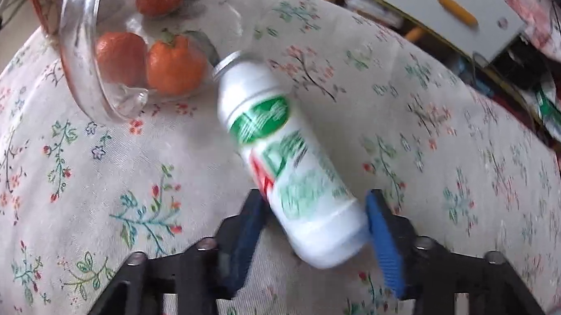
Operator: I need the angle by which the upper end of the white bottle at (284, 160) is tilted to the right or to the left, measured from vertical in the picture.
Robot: 31° to the left
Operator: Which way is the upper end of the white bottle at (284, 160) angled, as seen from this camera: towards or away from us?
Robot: Away from us
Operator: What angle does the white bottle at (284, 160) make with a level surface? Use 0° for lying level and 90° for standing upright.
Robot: 2°
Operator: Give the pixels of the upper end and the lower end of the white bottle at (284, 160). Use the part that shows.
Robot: (226, 56) and (348, 260)
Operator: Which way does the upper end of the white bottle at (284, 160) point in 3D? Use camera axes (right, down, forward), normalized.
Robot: (-0.50, -0.84, 0.20)
